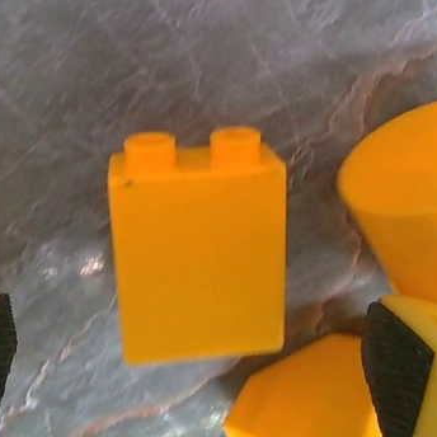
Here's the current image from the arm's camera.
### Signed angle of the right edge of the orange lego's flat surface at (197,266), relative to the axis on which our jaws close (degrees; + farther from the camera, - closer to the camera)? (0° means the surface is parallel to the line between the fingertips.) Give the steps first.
Normal (right, down, forward): [0.16, 0.42, -0.90]
Line between the fingertips: [1.00, -0.02, 0.04]
Result: 7

